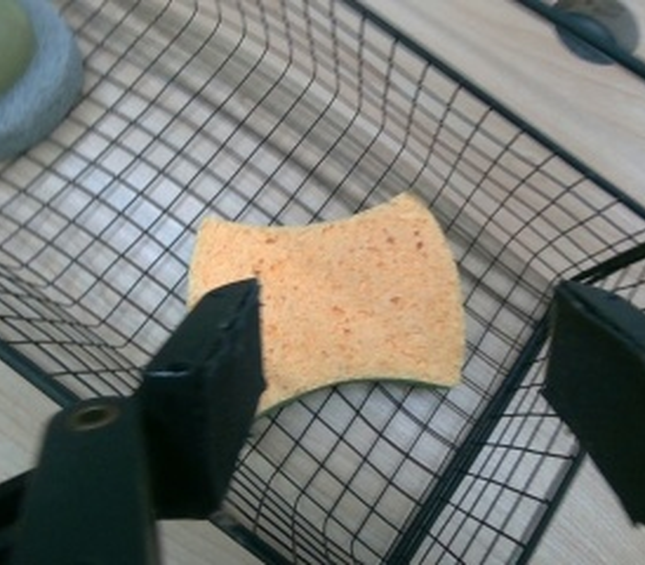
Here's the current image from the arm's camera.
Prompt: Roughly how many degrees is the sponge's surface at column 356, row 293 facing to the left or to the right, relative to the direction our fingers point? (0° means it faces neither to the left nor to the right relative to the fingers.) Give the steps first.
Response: Normal (right, down, forward): [0.02, -0.26, -0.96]
Fingers: [0.07, -0.31, 0.95]
Result: To the right by 6 degrees.

